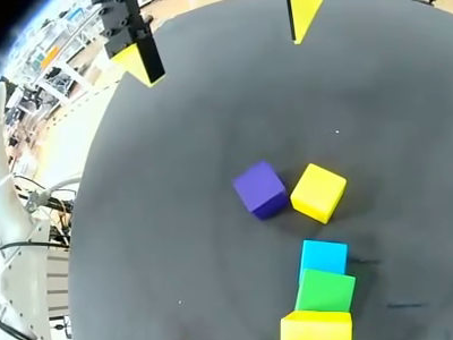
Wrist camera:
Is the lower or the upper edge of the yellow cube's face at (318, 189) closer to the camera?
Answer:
Lower.
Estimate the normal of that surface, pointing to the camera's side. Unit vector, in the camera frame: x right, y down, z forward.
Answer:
(-0.36, -0.43, -0.83)
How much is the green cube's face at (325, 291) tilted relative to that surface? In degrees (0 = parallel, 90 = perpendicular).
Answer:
3°.
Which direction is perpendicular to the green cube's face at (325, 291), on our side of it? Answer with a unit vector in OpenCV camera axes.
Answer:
(-0.37, -0.38, -0.85)
